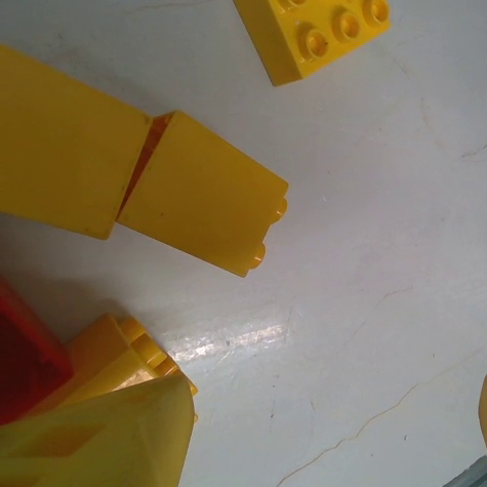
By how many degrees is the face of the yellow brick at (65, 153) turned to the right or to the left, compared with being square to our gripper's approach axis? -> Right by 39 degrees.
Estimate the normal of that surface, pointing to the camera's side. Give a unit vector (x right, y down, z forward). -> (0.43, 0.16, -0.89)
